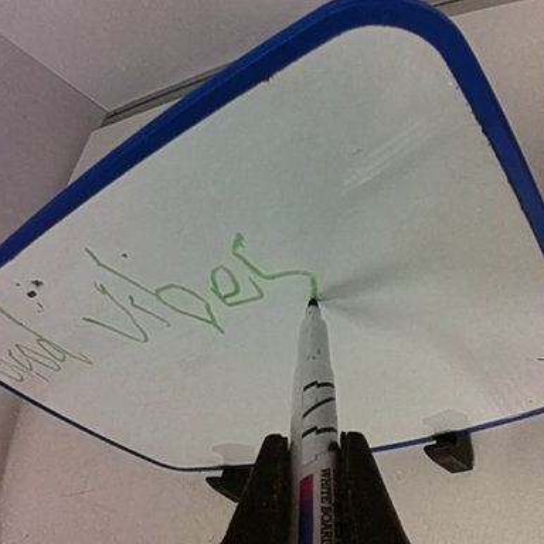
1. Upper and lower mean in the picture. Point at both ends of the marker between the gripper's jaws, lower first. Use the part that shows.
(318, 543) and (312, 299)
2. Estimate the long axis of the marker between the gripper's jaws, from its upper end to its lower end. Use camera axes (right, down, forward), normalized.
(-0.07, 0.42, -0.90)
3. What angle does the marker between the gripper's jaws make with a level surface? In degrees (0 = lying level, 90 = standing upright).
31 deg.
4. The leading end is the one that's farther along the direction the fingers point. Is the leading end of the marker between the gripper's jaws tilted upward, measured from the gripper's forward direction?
No.
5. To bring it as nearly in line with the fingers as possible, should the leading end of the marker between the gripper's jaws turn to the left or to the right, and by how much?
Turn it right by 1 deg.
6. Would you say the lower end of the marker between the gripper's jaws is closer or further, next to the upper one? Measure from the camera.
Closer.
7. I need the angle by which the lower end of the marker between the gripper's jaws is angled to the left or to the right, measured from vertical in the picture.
Right by 1 deg.
